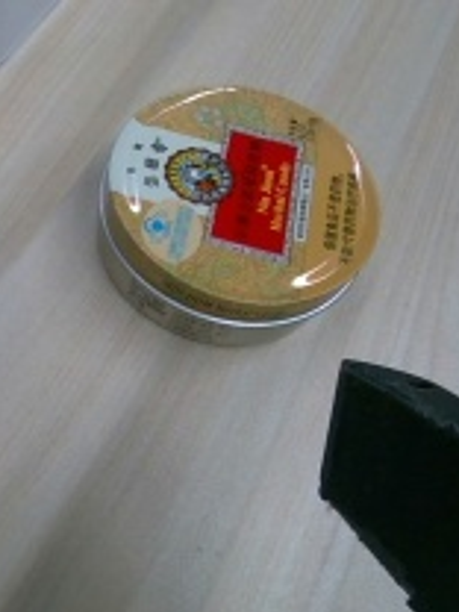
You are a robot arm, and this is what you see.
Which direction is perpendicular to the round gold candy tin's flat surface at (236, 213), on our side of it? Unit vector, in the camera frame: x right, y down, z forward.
(0.32, -0.47, -0.83)

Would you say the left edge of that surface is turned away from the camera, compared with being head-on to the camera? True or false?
false

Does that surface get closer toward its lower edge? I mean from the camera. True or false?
true

